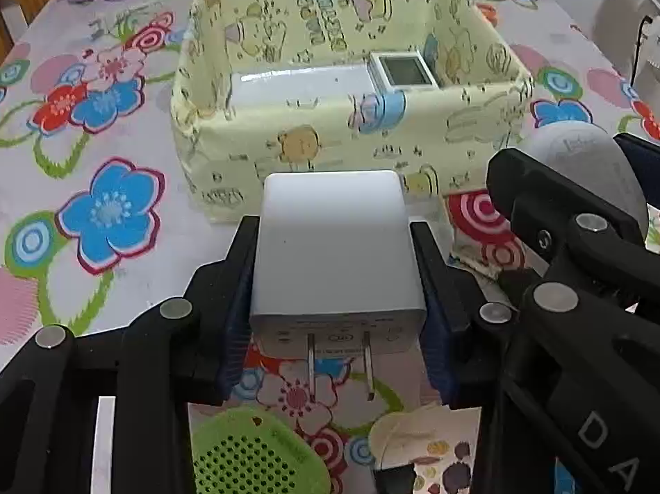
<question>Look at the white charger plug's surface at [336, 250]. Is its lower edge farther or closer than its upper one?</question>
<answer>closer</answer>
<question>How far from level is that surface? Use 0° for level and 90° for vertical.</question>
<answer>6°</answer>
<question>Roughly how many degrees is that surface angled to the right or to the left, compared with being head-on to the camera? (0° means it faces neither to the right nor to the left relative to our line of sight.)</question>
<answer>1° right</answer>
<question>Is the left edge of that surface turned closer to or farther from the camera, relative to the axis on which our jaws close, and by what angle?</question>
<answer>0°</answer>
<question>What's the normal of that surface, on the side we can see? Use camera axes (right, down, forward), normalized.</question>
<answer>[0.01, -0.57, -0.82]</answer>
